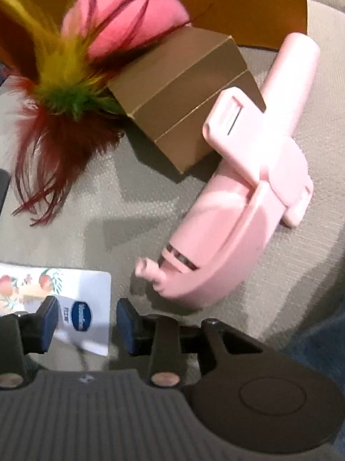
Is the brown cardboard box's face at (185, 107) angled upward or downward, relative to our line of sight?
Downward
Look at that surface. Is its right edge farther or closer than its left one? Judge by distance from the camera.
Farther
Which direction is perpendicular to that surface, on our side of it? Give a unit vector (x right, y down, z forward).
x=0.30, y=0.73, z=-0.62
